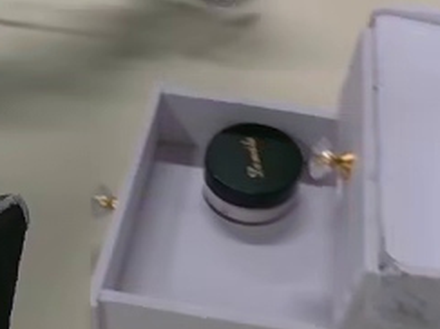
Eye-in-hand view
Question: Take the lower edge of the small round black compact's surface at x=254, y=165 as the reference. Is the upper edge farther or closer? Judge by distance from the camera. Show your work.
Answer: Normal (right, down, forward): [0.06, -0.64, -0.77]
Result: farther

